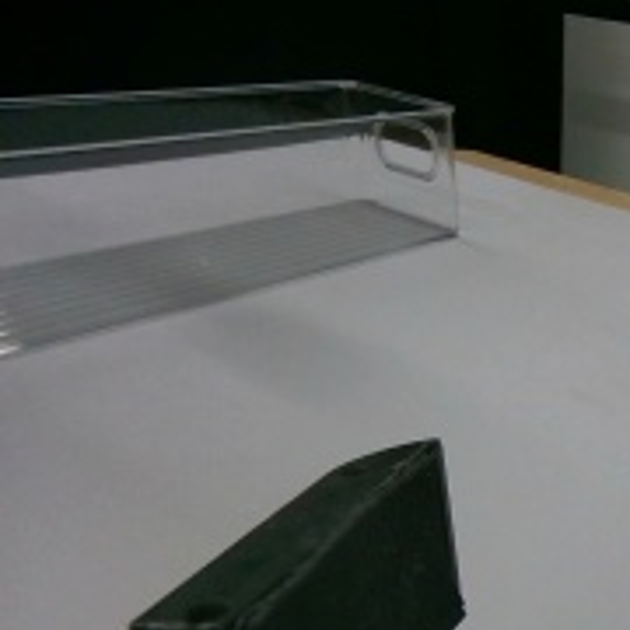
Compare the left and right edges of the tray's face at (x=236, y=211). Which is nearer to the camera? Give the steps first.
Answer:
Normal (right, down, forward): x=0.52, y=0.33, z=-0.79
Result: The left edge
